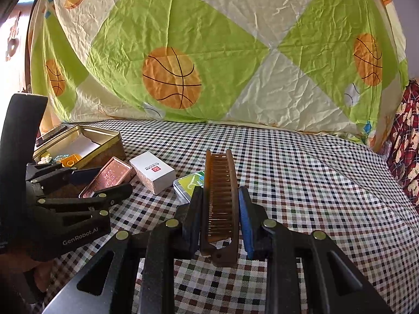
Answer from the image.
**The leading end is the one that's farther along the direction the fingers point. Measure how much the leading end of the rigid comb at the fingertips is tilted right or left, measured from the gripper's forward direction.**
1° right.

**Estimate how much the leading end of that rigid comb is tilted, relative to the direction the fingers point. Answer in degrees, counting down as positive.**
-27

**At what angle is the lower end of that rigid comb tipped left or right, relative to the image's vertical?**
1° left.

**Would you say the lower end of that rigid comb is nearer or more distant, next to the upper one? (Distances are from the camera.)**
Nearer.

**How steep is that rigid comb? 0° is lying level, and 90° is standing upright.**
11°.

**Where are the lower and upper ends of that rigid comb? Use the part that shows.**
column 218, row 267 and column 220, row 149

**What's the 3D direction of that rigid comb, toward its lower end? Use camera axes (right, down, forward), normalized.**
[-0.05, 0.70, -0.71]

